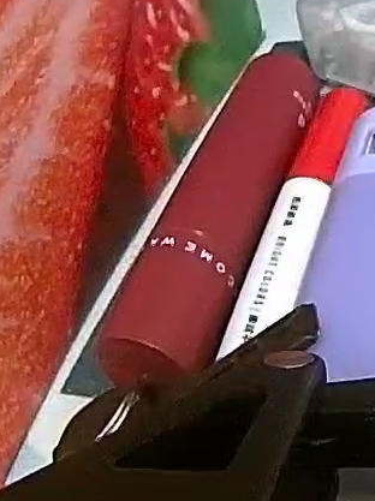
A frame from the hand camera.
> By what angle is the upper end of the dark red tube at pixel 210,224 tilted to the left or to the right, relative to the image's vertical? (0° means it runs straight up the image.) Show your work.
Ends: upper 294,55; lower 137,397
Result: Right by 25°
